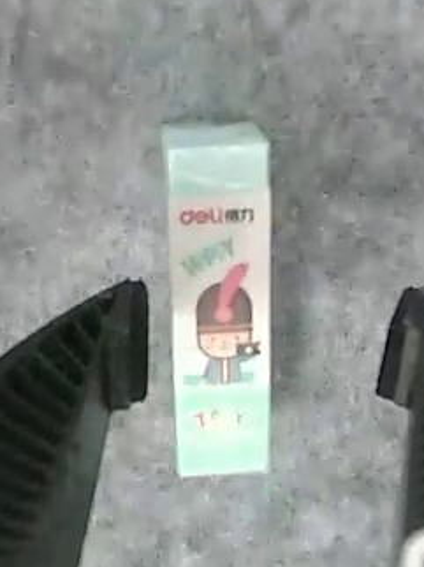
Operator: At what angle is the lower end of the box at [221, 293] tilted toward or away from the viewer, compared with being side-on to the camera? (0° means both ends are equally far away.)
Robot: 26 degrees away
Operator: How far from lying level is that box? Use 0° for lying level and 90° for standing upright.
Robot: 1 degree
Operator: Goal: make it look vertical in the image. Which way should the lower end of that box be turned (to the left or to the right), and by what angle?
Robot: turn it 1 degree left
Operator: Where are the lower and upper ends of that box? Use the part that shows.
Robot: [224, 474] and [218, 123]
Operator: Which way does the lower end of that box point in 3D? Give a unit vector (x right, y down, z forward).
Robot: x=0.02, y=0.91, z=0.41
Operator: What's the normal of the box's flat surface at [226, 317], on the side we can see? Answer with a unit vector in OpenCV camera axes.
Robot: x=0.04, y=0.41, z=-0.91
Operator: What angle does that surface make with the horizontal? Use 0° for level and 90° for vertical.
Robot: 3 degrees
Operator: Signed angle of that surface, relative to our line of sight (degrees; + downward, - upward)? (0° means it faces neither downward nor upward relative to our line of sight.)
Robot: 27
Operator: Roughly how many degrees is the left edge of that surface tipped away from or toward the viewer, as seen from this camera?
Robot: 4 degrees toward
